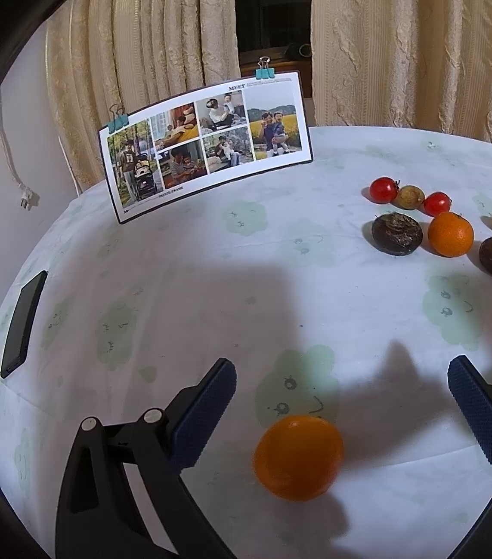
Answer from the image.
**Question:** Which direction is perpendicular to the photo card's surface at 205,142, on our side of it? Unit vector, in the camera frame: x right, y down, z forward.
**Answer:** (0.12, 0.40, -0.91)

